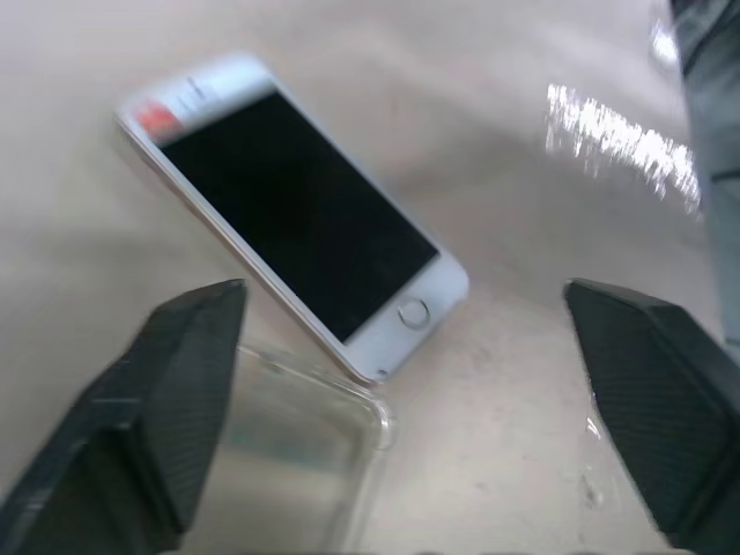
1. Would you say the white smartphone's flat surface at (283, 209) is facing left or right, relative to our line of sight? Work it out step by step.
Normal (right, down, forward): (0.28, -0.42, -0.86)
Result: Right.
